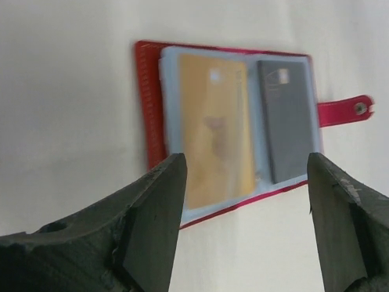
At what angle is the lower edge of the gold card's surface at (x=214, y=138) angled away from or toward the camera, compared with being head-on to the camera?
1 degree toward
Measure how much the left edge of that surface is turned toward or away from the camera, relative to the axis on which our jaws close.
48 degrees toward
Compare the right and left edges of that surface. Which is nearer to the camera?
Left
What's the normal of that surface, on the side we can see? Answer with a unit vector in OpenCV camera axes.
(0.62, 0.00, -0.78)
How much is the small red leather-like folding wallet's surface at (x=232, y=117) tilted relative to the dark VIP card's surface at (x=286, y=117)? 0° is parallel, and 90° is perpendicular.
1 degree
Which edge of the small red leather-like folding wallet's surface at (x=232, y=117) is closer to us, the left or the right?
Left
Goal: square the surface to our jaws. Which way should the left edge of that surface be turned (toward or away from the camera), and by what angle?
Turn it 44 degrees away from the camera
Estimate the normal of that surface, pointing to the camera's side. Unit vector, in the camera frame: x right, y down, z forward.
(0.58, 0.00, -0.82)
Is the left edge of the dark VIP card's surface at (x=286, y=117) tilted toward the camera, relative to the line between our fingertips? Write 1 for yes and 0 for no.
1
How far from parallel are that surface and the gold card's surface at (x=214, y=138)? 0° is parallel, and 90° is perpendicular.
4 degrees
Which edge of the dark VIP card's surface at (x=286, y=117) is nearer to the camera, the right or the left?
Left
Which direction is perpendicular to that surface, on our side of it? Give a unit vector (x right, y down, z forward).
(0.57, -0.01, -0.82)
